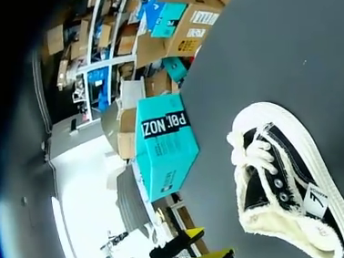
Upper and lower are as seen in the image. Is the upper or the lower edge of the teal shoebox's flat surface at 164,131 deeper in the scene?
Upper
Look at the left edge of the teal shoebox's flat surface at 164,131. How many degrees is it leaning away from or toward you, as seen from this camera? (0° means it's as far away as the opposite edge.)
Toward by 10°
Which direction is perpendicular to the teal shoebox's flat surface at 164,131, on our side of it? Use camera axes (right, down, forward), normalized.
(0.19, -0.56, -0.81)
